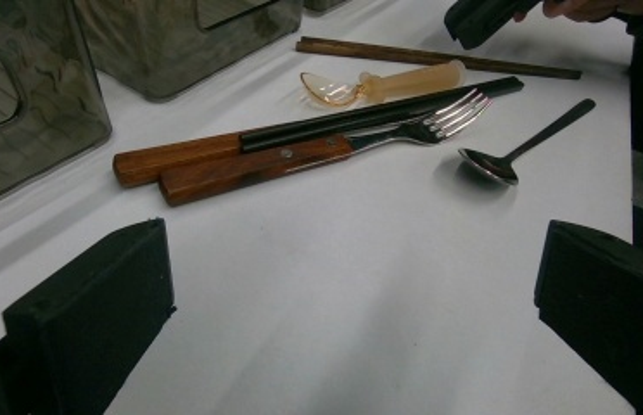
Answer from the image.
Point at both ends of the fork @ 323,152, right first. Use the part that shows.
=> 492,113 and 161,190
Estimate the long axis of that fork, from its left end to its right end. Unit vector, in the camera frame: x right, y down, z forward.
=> [0.85, -0.26, 0.46]
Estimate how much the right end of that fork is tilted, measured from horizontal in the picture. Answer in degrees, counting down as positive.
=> -13
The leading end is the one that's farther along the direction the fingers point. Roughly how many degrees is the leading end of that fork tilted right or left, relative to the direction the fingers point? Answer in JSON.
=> {"direction": "right", "degrees": 59}
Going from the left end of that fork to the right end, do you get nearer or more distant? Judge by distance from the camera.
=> More distant.
